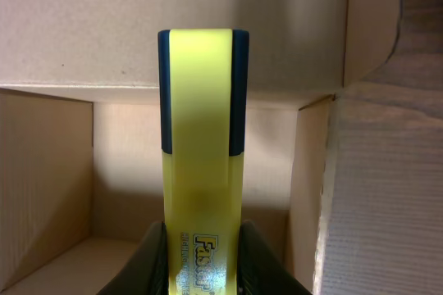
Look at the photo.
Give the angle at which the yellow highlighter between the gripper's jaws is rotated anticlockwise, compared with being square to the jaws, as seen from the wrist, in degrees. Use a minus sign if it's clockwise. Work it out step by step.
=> Ends: upper (199, 29); lower (203, 294)
Axis, lower to upper (right, down, forward): [0.00, -0.97, -0.22]
Fingers: [-0.06, -0.42, 0.91]
Result: 1
